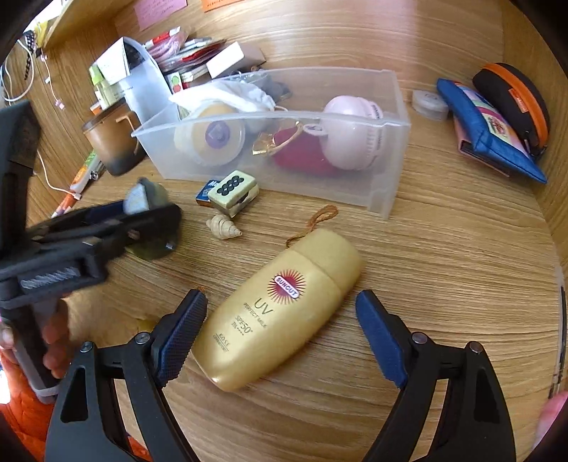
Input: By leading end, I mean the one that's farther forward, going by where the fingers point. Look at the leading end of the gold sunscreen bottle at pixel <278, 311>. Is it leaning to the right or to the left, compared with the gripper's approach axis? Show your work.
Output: Ends: right <348, 241>; left <204, 374>
Axis, left to right (right, down, forward): (0.72, -0.60, 0.35)
Fingers: (-0.02, -0.23, 0.97)
Result: Right
